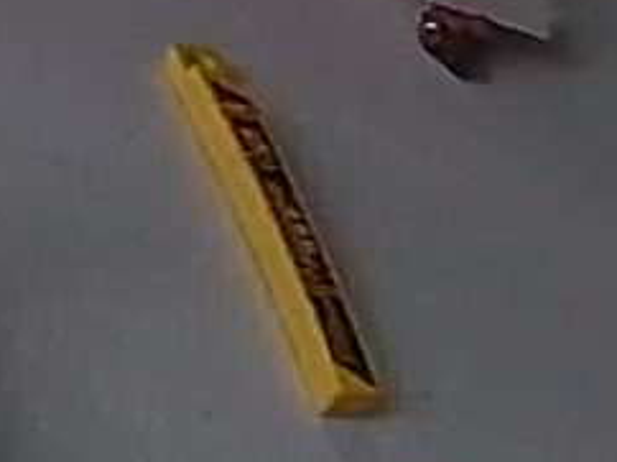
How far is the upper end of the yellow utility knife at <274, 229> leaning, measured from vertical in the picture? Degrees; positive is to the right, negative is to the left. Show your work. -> Ends: upper <182, 40>; lower <352, 424>
Result: -24
